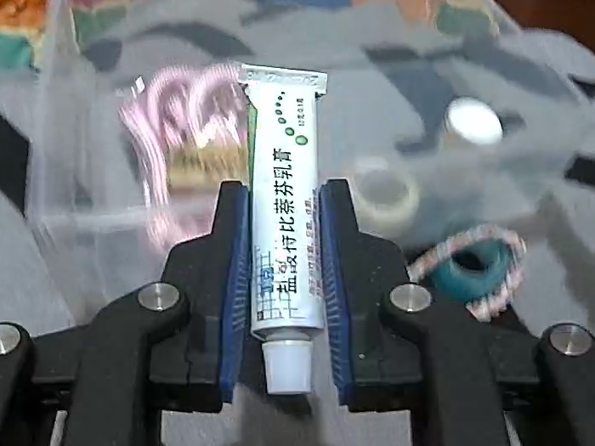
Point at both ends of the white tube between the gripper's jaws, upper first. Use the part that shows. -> x=282, y=64 and x=290, y=394
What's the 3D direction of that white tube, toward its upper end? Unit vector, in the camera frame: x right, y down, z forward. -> (-0.03, -0.95, 0.32)
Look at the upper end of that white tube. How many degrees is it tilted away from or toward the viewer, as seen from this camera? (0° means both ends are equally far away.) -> Away from the viewer by 20 degrees
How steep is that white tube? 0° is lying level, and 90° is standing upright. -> 15 degrees
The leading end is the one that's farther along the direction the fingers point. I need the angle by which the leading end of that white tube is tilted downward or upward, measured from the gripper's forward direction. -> Upward by 39 degrees
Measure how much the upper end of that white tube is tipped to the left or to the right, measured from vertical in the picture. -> To the left by 2 degrees
